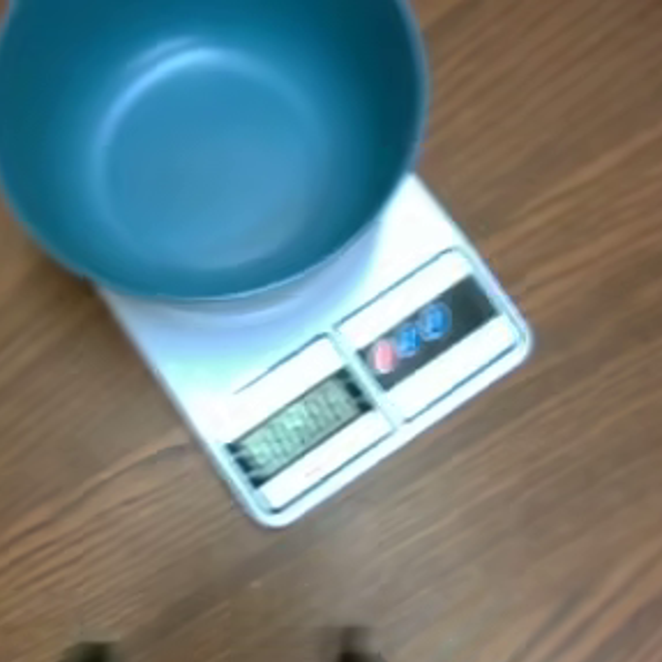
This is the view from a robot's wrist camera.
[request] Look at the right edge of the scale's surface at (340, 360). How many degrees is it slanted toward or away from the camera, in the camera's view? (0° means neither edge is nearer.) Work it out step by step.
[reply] Normal (right, down, forward): [0.13, -0.19, -0.97]
Result: 8° away
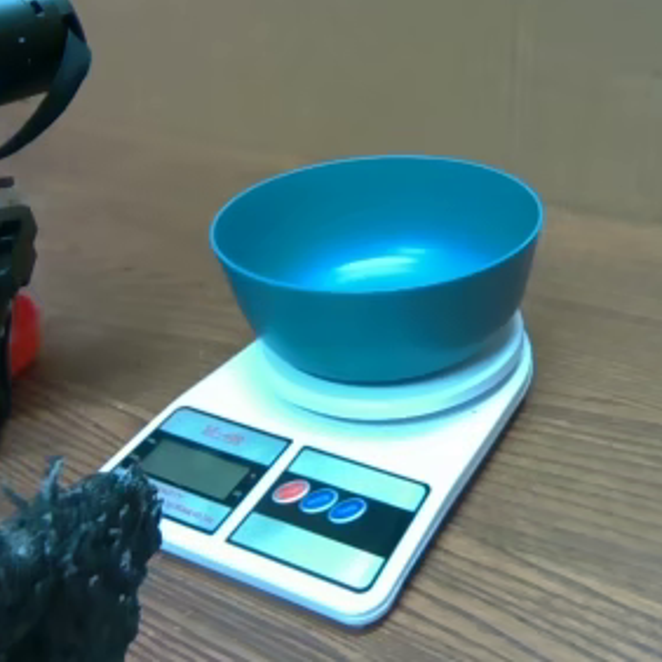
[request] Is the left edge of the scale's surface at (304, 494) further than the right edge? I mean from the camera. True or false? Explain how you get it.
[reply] Normal (right, down, forward): [-0.16, -0.79, -0.59]
Result: true
